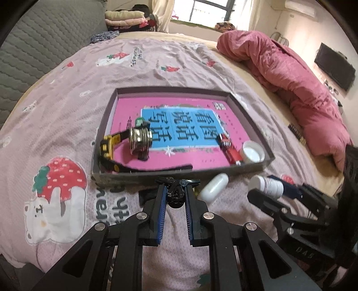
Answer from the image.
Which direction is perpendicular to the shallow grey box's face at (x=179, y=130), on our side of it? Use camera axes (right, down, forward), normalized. (0.15, -0.63, -0.77)
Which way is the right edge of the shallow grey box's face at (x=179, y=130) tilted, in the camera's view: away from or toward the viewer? Away.
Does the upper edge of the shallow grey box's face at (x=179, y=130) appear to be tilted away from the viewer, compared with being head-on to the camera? Yes.
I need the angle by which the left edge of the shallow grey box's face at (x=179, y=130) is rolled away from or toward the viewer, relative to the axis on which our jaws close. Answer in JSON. {"direction": "toward", "degrees": 7}
